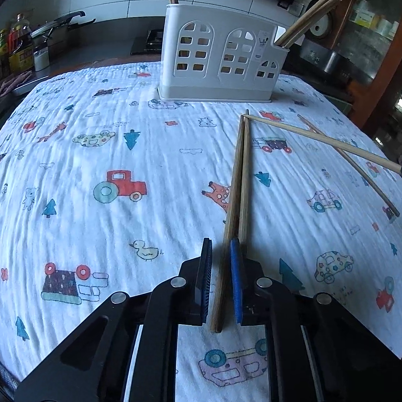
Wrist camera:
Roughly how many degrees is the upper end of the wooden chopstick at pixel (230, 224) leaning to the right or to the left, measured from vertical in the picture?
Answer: 7 degrees right
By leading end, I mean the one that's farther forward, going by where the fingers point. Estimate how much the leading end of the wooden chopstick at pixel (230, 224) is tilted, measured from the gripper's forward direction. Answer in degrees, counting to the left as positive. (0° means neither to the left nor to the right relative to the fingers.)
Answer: -10
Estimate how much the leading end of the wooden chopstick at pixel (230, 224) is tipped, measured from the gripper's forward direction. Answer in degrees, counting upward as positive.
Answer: 36
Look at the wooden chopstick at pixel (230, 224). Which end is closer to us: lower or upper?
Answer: lower
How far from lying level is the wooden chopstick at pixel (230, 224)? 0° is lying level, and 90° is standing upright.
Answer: 1 degree
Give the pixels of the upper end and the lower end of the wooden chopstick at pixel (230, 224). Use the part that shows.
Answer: (243, 115) and (215, 332)
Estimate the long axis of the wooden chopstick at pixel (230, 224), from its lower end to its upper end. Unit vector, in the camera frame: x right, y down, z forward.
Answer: x=0.20, y=-0.79, z=0.58
